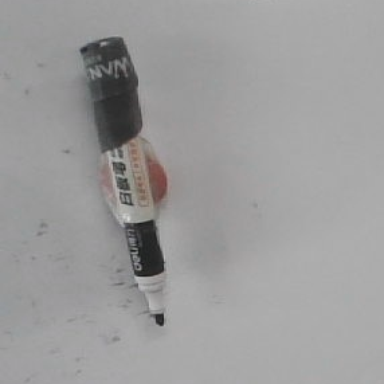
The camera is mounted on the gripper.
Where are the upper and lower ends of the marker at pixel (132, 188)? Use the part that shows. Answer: (101, 38) and (159, 326)
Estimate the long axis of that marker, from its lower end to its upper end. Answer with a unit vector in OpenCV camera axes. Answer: [-0.12, -0.96, -0.26]
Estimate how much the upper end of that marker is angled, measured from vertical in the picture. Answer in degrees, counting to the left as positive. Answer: 11
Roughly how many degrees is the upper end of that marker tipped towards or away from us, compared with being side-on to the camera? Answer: Towards by 15 degrees.
